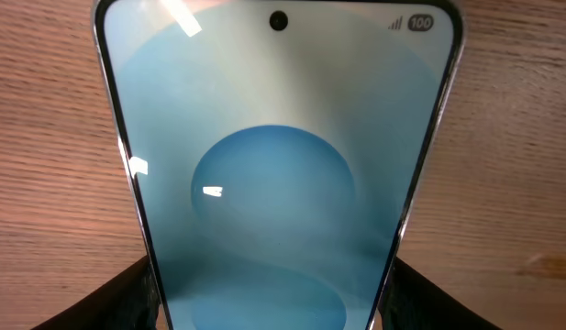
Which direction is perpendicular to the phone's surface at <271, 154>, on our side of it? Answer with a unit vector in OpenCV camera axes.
x=0.05, y=0.44, z=-0.90

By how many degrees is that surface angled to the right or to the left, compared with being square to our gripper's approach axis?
2° right

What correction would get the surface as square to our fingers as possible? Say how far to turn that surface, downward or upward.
0°

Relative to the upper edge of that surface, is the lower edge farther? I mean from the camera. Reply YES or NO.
YES

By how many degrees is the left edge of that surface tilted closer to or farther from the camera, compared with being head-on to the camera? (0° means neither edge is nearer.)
1° closer

